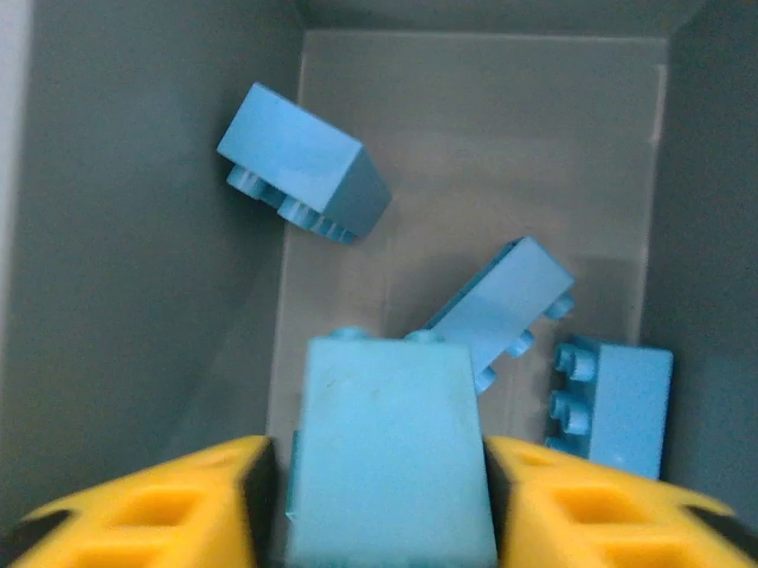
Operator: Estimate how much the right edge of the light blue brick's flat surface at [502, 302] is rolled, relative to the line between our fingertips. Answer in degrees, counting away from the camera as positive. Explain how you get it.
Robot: Normal (right, down, forward): x=-0.16, y=-0.07, z=-0.99
Line between the fingertips: x=1.00, y=-0.01, z=0.01
Result: -10
